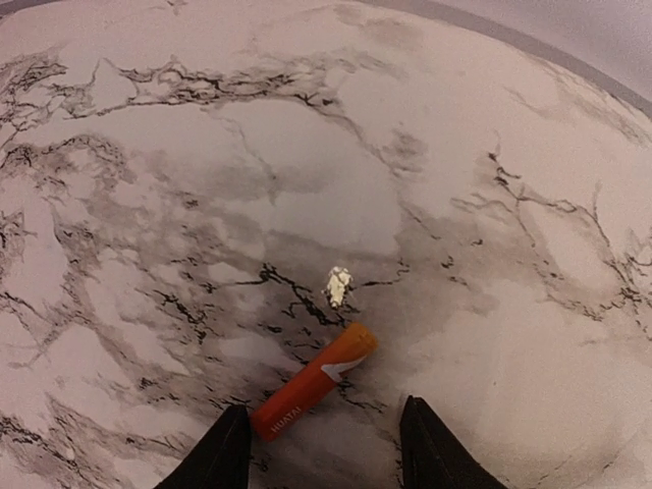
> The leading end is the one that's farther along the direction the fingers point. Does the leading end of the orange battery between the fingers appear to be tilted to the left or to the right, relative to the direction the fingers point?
right
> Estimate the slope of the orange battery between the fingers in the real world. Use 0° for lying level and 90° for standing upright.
4°
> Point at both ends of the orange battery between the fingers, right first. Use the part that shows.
[368, 330] and [256, 431]
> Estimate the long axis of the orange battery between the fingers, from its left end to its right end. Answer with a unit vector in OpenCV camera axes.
x=0.72, y=-0.68, z=0.12
